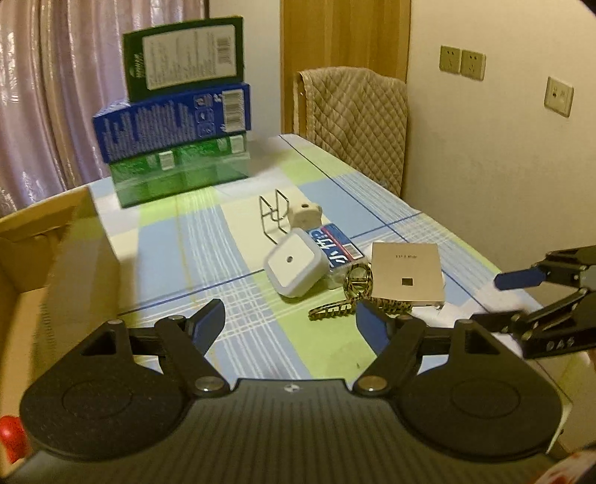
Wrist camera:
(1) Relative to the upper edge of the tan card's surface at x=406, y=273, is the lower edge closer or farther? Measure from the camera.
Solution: closer
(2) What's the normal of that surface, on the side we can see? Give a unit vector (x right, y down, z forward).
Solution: (-0.12, -0.70, -0.70)
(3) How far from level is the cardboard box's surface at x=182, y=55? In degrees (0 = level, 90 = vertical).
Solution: 89 deg
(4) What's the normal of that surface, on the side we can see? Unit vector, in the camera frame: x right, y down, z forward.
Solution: (0.43, 0.59, -0.68)
